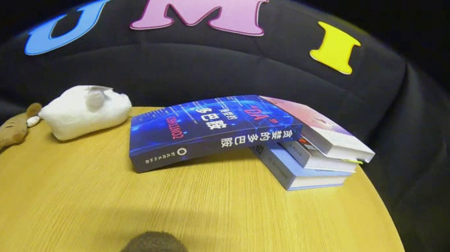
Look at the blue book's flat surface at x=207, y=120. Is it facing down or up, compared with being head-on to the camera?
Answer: Up.
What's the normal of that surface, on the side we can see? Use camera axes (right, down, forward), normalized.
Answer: (-0.06, -0.88, -0.48)
